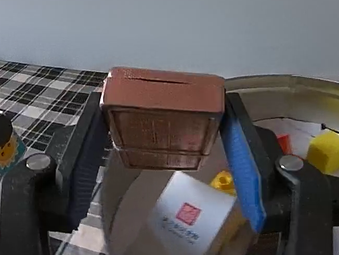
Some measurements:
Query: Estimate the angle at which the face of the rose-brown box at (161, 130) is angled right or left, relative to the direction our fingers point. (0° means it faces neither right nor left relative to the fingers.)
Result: Left by 3°
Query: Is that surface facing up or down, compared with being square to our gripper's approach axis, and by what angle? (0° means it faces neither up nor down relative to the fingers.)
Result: Down by 25°
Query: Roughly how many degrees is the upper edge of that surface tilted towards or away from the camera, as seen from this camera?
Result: Towards the camera by 60°
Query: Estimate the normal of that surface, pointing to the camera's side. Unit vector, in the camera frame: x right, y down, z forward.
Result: (-0.04, 0.86, -0.52)
